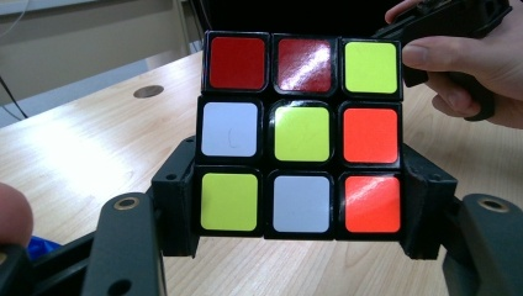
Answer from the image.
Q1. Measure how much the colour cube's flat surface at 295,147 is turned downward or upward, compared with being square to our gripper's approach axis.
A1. 20° up

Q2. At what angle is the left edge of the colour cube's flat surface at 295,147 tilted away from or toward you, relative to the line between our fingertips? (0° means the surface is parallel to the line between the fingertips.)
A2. 1° toward

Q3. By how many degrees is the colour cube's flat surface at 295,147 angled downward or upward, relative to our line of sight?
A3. 3° up

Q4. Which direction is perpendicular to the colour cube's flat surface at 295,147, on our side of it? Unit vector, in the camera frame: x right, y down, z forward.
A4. x=0.02, y=-0.04, z=-1.00

